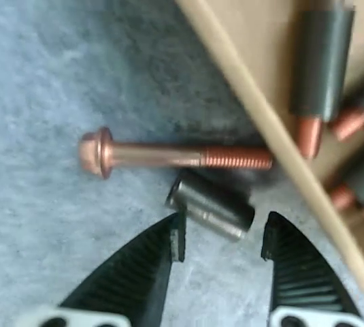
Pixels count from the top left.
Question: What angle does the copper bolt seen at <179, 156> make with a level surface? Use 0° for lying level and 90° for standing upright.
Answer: 1°.

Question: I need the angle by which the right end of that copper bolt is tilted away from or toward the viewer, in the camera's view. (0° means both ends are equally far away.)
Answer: Toward the viewer by 4°.

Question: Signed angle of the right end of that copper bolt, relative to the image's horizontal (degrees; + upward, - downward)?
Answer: -2

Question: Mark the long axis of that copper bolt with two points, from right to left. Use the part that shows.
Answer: <272, 158> and <78, 153>

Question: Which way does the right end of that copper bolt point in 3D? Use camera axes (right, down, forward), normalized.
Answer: (1.00, 0.03, -0.05)

